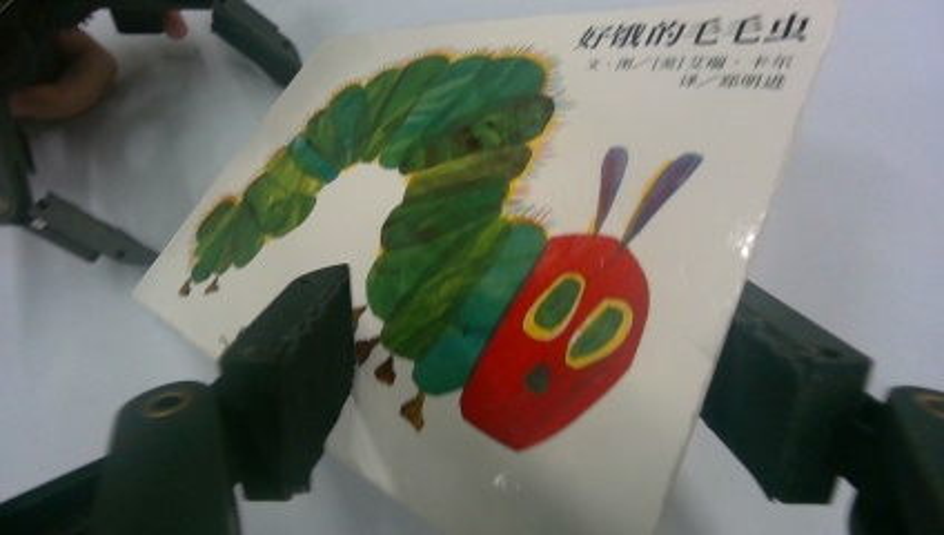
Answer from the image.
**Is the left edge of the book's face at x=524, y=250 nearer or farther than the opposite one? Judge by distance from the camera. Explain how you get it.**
Normal (right, down, forward): (-0.44, -0.40, -0.80)
Result: Farther.

